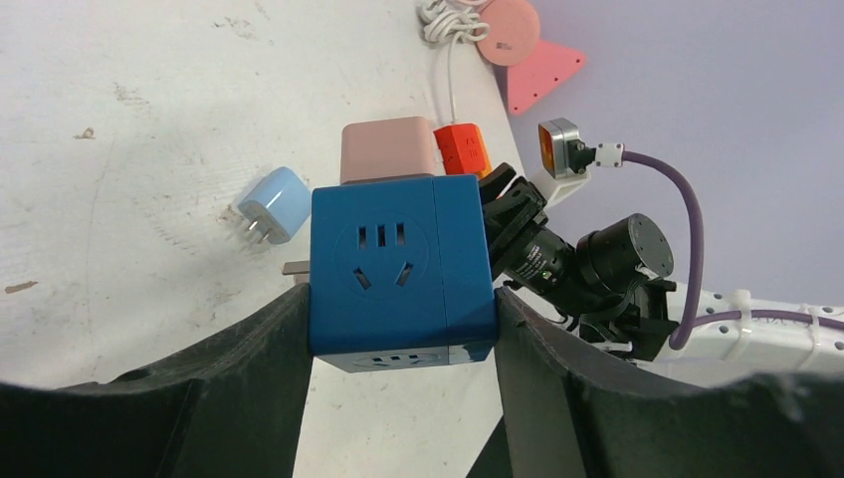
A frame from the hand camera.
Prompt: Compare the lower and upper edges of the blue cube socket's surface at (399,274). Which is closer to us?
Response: lower

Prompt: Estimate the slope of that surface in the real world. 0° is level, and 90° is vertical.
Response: 56 degrees

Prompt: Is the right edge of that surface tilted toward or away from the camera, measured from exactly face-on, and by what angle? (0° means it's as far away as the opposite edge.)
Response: 6 degrees toward

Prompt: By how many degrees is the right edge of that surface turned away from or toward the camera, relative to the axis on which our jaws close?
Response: 3 degrees toward

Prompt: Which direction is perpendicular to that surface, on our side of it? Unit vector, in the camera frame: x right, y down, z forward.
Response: (-0.06, -0.39, -0.92)

